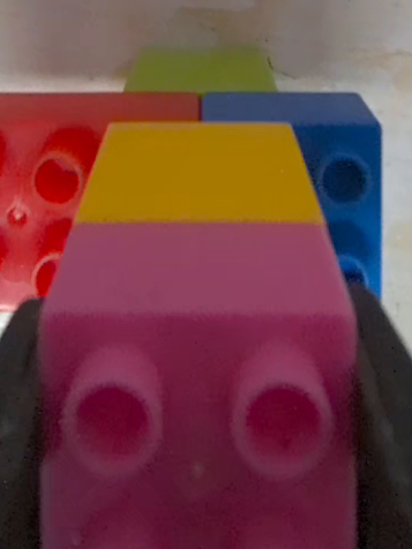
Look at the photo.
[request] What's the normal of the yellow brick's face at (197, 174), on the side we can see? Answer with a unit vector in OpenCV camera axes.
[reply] [0.03, -0.87, -0.49]
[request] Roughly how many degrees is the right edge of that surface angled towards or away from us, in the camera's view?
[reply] 4 deg away
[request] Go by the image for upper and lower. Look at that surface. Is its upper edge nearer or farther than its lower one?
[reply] farther
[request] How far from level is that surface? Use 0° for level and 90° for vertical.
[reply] 87 deg
